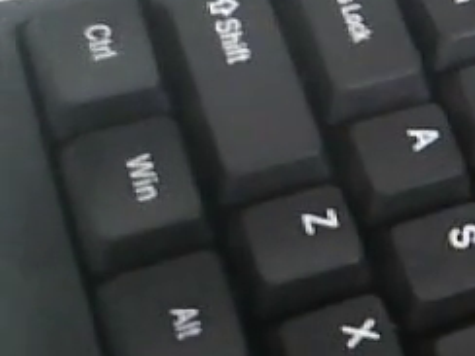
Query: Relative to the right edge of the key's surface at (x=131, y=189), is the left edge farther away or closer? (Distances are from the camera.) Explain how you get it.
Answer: Normal (right, down, forward): [-0.26, -0.47, -0.84]
Result: farther away
